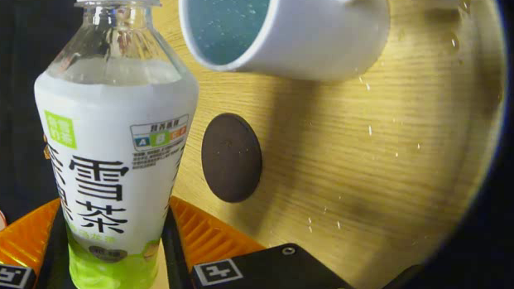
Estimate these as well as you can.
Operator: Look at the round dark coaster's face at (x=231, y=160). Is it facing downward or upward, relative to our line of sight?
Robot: Downward
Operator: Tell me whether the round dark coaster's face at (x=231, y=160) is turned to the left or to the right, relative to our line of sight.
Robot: To the left
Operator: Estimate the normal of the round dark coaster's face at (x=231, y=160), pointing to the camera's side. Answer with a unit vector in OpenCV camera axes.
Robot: x=-0.72, y=0.10, z=-0.69
